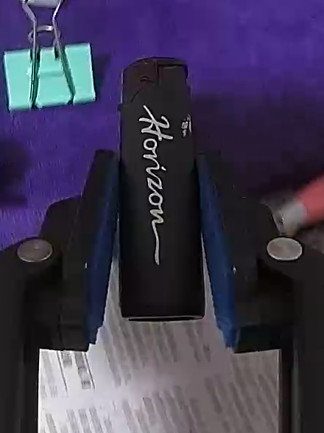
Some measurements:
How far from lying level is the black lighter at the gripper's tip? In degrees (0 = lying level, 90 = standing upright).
5°
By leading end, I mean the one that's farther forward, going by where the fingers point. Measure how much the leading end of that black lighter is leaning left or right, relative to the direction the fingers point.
left by 1°
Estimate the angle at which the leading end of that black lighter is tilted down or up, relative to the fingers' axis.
up by 36°
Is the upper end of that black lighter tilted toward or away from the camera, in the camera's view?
away from the camera
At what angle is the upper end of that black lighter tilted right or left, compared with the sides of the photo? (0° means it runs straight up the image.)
left by 1°
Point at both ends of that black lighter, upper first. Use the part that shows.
[156, 58] and [162, 320]
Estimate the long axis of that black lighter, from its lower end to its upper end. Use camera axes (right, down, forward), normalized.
x=-0.02, y=-0.95, z=0.30
